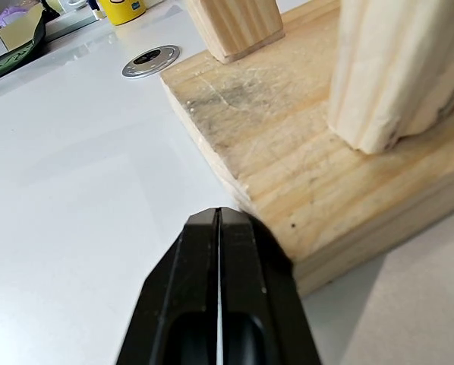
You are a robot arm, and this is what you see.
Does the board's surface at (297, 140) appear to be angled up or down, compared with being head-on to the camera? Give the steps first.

Normal (right, down, forward): [-0.21, -0.64, -0.74]
Result: up

